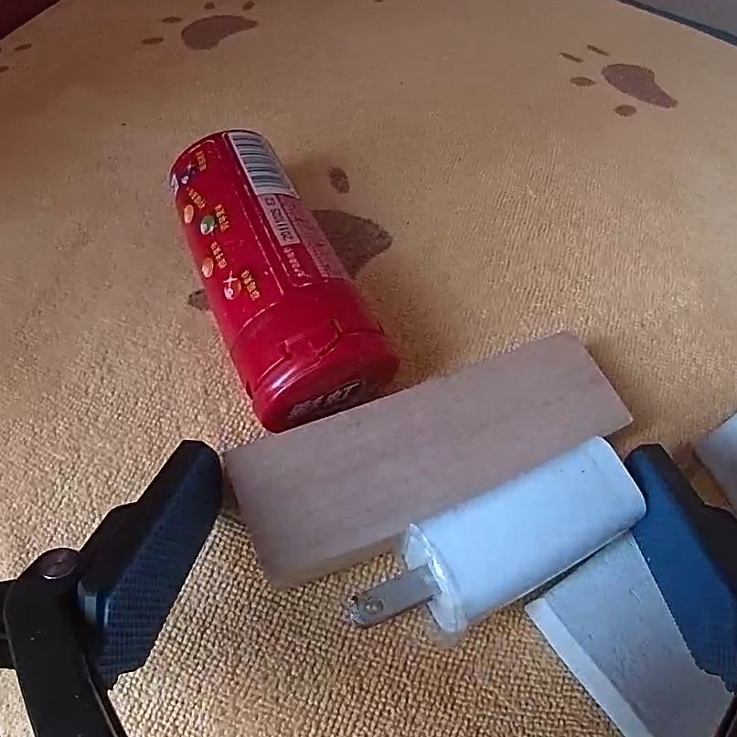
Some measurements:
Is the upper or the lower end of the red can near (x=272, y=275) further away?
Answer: the upper end
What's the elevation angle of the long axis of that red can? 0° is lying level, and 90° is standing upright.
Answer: 1°
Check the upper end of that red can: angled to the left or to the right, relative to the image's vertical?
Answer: to the left
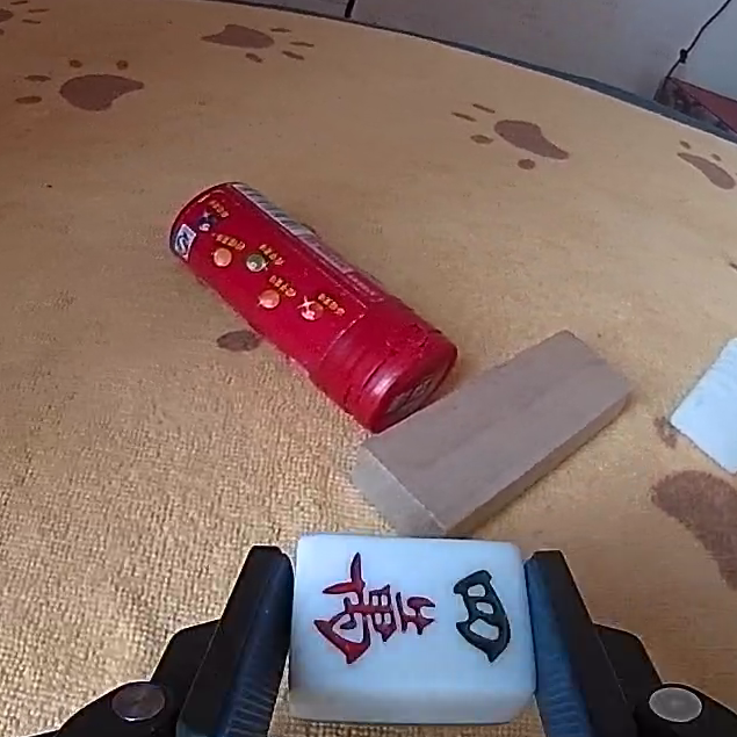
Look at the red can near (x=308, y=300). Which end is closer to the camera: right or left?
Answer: the right end
